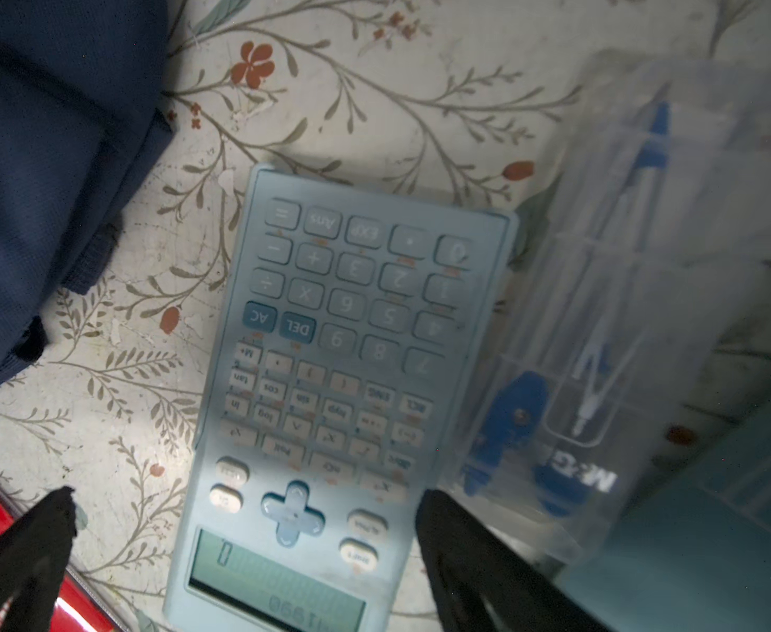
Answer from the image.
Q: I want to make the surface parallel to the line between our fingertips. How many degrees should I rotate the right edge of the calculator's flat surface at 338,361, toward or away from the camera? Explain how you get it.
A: Normal (right, down, forward): (0.12, 0.10, -0.99)
Line between the fingertips: (0.93, -0.01, 0.36)
Result: Turn it away from the camera by 14 deg.
